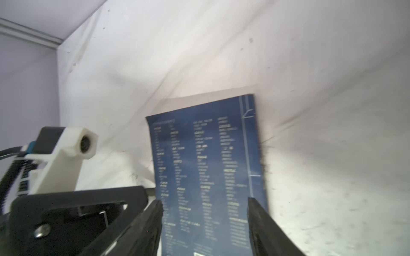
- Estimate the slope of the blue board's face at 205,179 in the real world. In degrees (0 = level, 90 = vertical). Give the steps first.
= Normal (right, down, forward): x=-0.44, y=0.06, z=-0.90
Up: x=-0.53, y=0.06, z=-0.85
Result: 6°.
